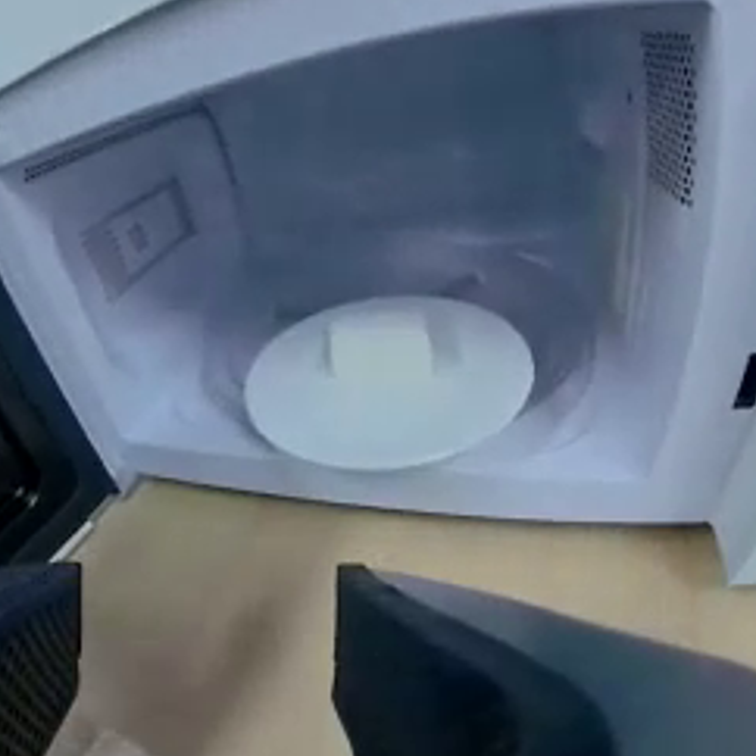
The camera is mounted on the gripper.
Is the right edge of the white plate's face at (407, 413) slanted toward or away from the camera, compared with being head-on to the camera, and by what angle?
3° toward the camera
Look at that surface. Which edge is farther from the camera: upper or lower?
the upper edge
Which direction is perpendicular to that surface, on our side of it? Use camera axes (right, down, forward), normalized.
x=-0.09, y=-0.65, z=-0.75
